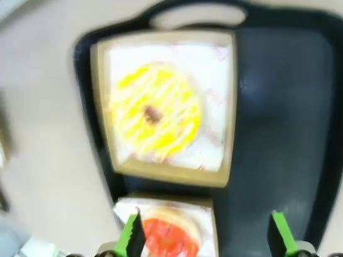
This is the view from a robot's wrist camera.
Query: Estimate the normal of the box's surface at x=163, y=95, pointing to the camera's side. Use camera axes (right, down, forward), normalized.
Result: x=-0.31, y=0.30, z=-0.90
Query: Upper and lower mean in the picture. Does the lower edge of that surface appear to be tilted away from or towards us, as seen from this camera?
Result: away
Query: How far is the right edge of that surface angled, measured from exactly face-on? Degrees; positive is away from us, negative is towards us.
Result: -20
